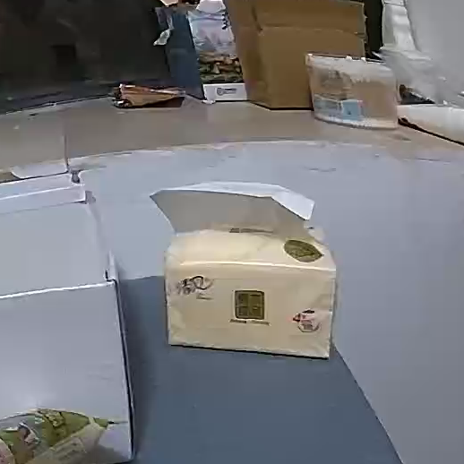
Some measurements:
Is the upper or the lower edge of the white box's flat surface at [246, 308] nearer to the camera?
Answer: upper
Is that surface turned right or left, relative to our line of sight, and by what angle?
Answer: 2° left
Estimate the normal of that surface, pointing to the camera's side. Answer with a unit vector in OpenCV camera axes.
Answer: (-0.04, 0.33, -0.94)
